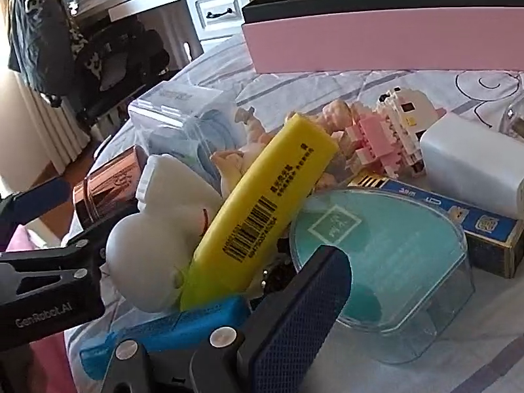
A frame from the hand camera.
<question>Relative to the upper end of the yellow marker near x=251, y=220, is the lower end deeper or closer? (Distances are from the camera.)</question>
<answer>Deeper.</answer>
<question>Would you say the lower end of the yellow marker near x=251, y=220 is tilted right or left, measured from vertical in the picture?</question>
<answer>Left.</answer>
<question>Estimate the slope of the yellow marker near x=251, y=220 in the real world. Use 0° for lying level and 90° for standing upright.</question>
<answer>28°.</answer>
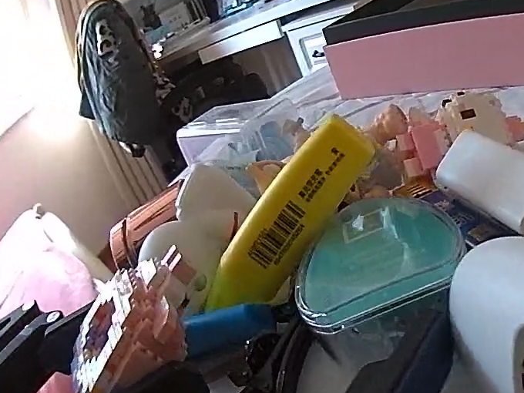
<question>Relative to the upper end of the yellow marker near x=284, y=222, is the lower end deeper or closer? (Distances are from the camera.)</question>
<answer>Deeper.</answer>
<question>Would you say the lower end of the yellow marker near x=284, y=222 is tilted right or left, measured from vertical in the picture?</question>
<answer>Left.</answer>
